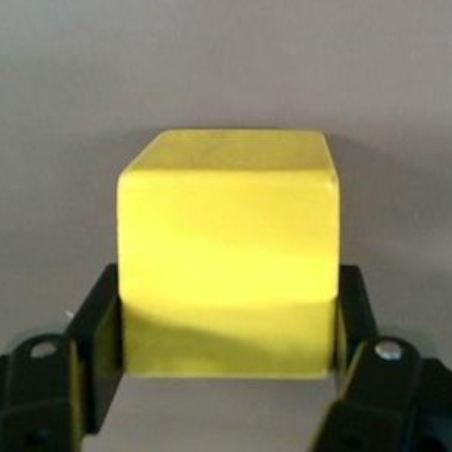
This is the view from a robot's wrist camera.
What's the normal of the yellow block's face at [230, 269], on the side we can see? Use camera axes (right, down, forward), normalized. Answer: x=-0.06, y=0.27, z=-0.96
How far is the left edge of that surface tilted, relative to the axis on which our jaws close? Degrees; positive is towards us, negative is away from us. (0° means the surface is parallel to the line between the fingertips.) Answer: 1
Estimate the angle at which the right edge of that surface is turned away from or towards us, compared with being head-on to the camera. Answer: towards by 3 deg
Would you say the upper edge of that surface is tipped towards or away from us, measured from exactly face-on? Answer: towards
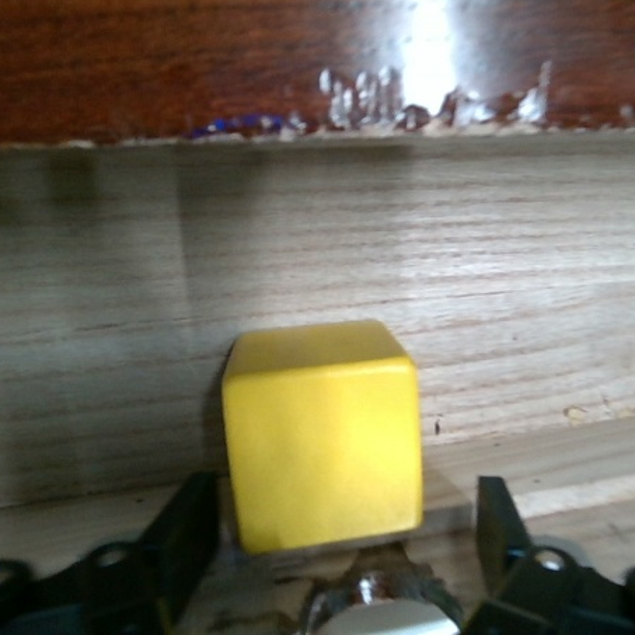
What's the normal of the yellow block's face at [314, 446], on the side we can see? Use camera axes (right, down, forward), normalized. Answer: x=0.08, y=0.15, z=-0.99
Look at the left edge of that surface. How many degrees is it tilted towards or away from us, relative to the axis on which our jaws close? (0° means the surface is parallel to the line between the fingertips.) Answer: towards by 11 deg
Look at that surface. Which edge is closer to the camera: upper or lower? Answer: upper
